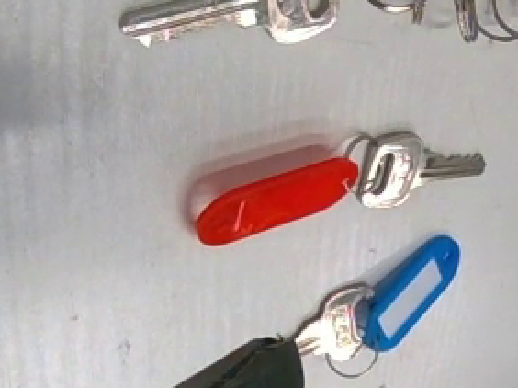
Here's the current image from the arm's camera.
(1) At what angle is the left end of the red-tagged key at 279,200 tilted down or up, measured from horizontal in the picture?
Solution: 19° down.
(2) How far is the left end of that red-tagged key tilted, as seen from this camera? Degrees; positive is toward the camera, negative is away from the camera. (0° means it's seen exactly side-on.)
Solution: 25
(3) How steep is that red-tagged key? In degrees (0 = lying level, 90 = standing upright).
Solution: 1°.
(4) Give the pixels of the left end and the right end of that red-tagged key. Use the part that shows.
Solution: 195,230 and 360,172
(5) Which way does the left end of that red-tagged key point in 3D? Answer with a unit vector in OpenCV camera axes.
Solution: x=-0.87, y=0.31, z=-0.39
